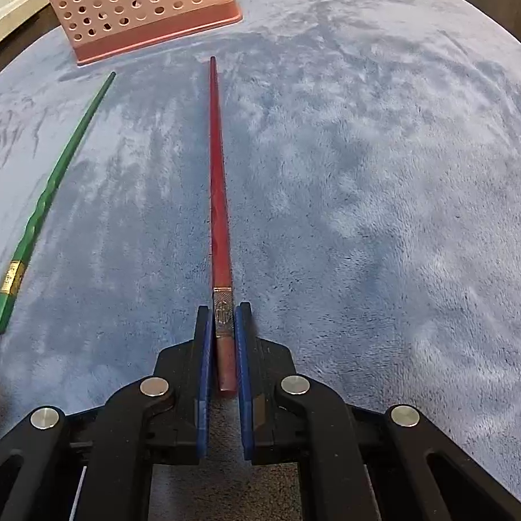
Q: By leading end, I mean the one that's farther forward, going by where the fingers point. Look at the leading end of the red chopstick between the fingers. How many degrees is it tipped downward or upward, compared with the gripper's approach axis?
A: 35° up.
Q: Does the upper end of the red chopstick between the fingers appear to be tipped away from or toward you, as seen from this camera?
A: Away.
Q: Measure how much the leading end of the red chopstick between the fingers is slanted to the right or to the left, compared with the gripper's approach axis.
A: 3° left.
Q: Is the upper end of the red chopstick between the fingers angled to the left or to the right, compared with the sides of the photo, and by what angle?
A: 2° left.
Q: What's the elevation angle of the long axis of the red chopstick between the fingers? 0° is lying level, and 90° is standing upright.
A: 2°.
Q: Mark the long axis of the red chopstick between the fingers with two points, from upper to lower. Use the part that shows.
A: <212, 56> and <227, 395>
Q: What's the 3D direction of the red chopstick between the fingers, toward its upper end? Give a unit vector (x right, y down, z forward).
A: [-0.10, -0.82, 0.57]
